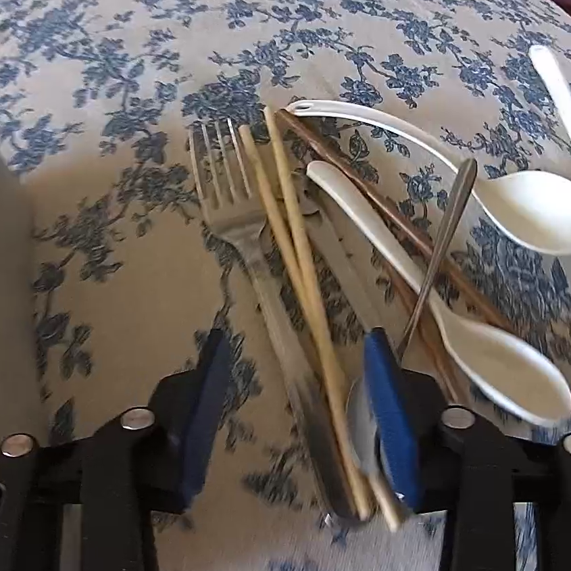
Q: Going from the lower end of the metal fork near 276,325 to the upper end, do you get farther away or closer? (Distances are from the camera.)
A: farther away
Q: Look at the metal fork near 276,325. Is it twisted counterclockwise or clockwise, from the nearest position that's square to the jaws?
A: counterclockwise
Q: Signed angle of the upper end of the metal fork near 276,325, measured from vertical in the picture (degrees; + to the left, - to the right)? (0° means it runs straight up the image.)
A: 21
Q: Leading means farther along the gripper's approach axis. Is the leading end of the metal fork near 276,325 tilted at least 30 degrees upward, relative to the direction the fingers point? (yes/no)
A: yes
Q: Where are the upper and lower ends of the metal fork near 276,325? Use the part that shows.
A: 205,122 and 355,523
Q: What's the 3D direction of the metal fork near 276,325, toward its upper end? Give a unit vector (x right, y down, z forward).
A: [-0.34, -0.86, 0.38]
